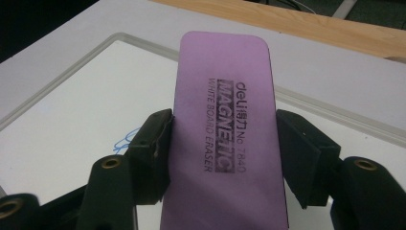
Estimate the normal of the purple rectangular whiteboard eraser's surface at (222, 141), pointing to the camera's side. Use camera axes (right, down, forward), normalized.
(0.02, -0.38, -0.93)
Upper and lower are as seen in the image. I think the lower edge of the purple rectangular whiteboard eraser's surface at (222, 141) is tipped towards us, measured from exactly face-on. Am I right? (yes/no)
yes
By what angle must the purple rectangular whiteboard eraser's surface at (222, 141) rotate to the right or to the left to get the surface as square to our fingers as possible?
0°
